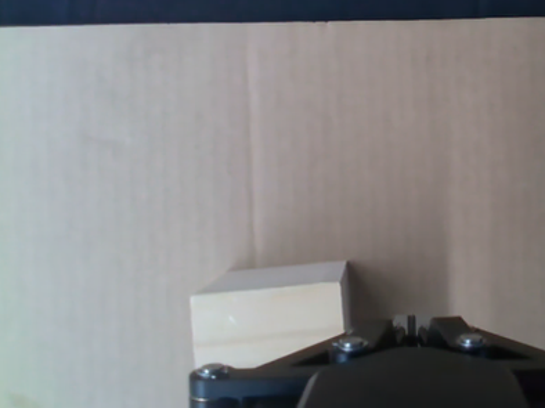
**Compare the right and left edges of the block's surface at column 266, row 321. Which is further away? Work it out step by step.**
Normal (right, down, forward): (-0.16, 0.04, -0.99)
Result: left

